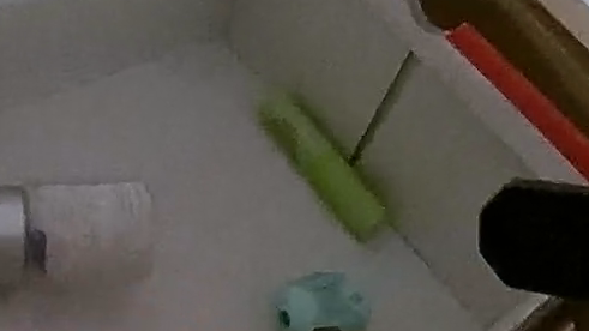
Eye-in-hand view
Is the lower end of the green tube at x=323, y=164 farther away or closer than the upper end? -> closer
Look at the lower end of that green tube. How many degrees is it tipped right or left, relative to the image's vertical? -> 39 deg right
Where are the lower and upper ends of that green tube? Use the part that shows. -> x=376, y=233 and x=268, y=97
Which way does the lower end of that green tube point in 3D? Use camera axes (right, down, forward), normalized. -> (0.59, 0.74, -0.33)
